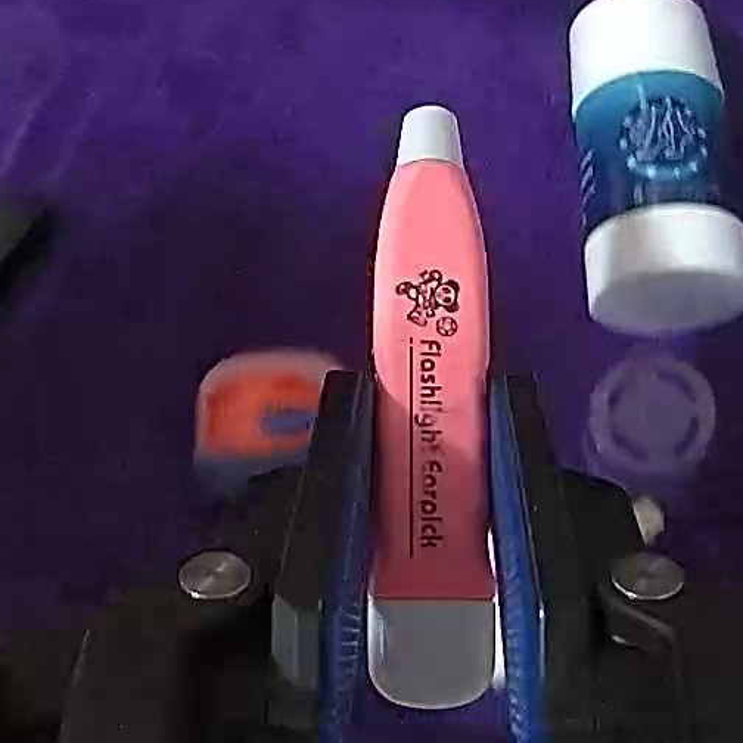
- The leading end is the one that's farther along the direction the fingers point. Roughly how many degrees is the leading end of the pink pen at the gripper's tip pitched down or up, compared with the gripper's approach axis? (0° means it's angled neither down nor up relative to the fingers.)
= Up by 50°
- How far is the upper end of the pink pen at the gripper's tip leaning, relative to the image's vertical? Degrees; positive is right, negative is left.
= -1
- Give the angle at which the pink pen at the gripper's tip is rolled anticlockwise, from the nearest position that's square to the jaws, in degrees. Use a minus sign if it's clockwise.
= 1
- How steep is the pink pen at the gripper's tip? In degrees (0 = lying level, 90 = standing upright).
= 6°
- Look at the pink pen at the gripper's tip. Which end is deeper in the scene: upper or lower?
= Upper
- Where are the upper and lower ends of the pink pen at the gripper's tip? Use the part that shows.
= (x=427, y=108) and (x=434, y=708)
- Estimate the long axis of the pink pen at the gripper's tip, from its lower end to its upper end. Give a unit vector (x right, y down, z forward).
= x=0.01, y=-0.97, z=0.22
